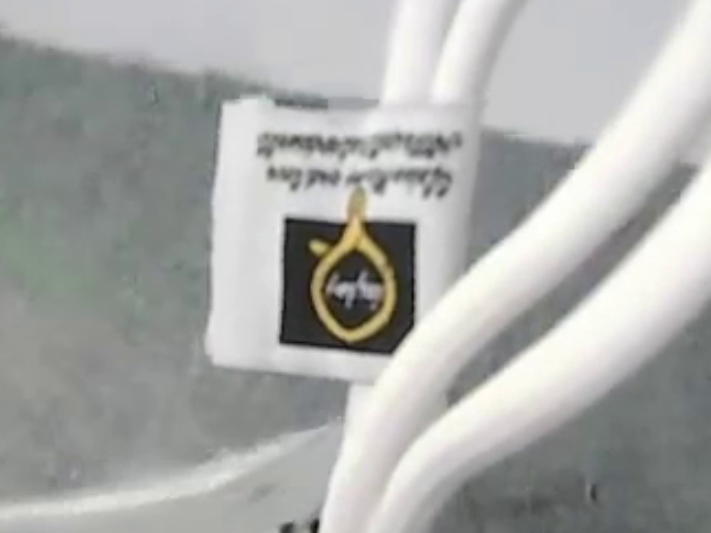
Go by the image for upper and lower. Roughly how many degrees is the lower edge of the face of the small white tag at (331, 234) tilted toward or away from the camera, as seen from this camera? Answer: away from the camera by 1°
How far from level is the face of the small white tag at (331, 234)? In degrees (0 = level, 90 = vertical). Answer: 45°
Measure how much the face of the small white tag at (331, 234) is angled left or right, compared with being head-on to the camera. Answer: left by 21°
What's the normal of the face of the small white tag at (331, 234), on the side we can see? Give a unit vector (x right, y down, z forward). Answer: (-0.33, 0.05, -0.94)
